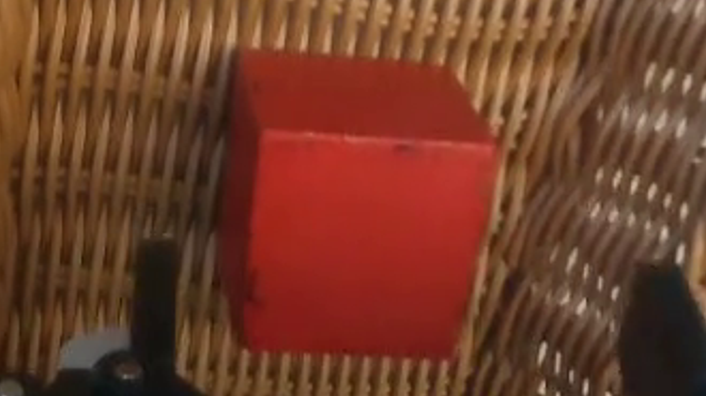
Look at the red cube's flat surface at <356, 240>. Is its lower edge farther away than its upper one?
Yes
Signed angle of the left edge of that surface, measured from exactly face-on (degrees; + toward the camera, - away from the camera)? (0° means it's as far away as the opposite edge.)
7
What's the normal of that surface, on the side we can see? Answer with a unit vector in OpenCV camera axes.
(0.11, 0.40, -0.91)
